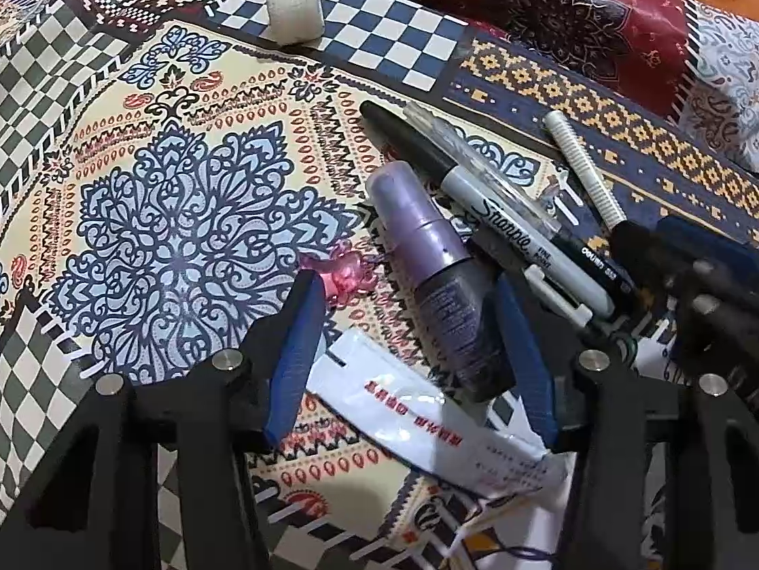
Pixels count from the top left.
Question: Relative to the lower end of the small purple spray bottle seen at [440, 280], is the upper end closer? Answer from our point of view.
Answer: No.

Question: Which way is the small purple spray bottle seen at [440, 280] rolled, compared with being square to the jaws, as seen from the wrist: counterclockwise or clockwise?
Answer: Counterclockwise.

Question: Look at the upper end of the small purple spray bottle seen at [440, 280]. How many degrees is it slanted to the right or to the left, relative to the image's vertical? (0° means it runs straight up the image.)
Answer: To the left by 27 deg.

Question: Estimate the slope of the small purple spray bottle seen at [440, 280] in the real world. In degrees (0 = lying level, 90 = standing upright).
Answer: 4 deg.

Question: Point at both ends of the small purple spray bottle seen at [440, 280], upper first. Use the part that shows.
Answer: [383, 166] and [499, 394]

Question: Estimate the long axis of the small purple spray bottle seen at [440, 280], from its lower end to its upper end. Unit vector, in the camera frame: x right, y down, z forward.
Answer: [-0.38, -0.87, 0.30]

